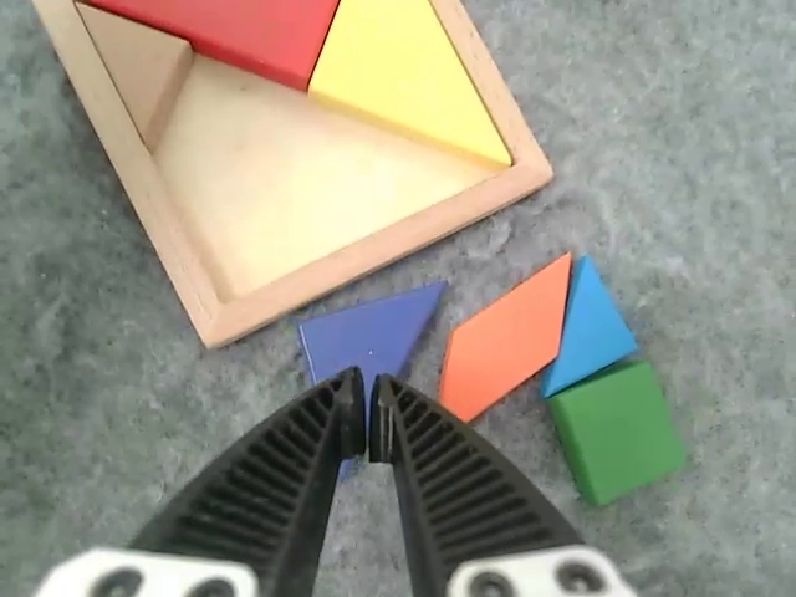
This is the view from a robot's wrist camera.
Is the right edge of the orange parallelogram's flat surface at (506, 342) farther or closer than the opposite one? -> Farther
